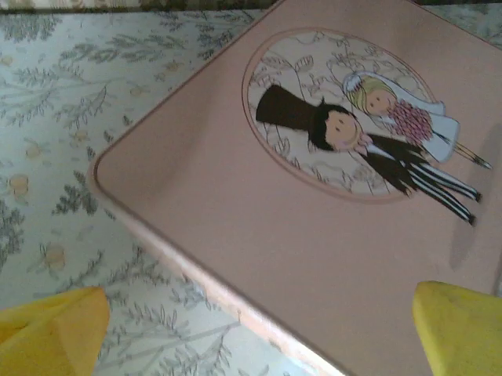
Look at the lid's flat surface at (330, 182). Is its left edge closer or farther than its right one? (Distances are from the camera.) closer
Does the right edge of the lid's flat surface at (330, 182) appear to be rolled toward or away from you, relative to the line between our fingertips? away
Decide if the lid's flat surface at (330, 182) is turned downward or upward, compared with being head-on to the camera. up
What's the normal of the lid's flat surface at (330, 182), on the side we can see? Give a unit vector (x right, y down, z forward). [0.14, -0.44, -0.89]
